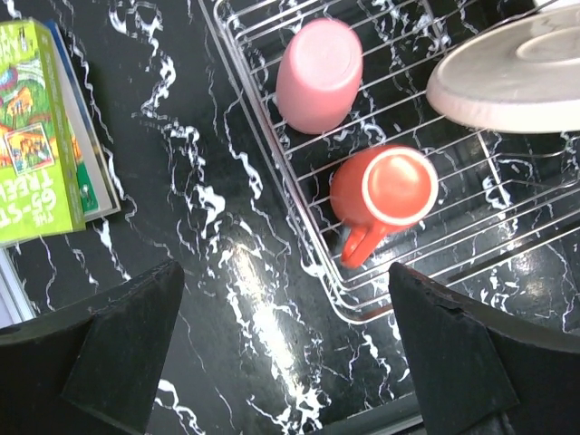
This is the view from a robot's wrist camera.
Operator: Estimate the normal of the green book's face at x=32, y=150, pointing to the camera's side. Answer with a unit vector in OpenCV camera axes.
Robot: (0.03, 0.04, -1.00)
